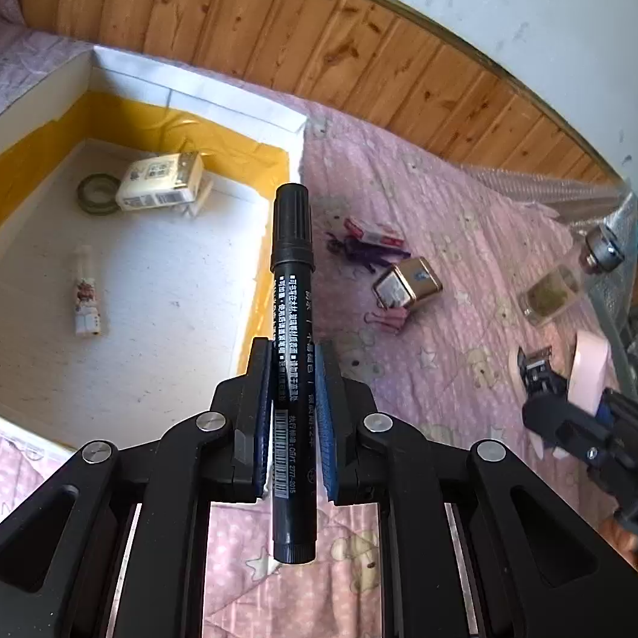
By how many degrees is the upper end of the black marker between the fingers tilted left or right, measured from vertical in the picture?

1° left

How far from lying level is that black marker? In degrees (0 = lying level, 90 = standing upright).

13°

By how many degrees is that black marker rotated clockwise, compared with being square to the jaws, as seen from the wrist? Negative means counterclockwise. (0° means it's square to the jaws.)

-1

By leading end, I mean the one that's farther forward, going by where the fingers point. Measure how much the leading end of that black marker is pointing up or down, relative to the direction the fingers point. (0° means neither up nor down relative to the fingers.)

50° up

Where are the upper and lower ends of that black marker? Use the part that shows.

(291, 183) and (295, 563)

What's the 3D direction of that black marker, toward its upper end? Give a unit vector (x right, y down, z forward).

(-0.03, -0.97, 0.24)

